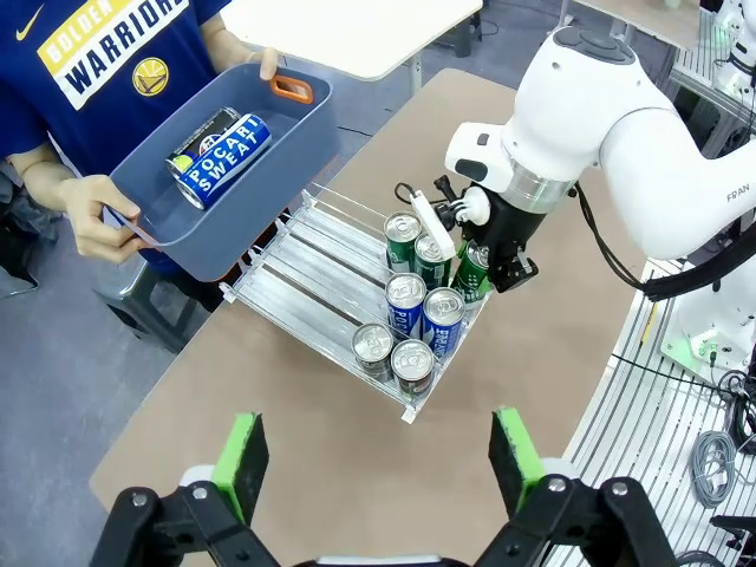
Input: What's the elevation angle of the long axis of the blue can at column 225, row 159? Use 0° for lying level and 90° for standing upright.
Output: 3°
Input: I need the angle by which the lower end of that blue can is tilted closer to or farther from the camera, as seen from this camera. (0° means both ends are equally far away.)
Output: 14° closer
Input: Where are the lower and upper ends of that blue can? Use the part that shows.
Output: column 188, row 198 and column 264, row 122
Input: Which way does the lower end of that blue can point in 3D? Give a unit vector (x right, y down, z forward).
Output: (-0.60, 0.76, -0.26)
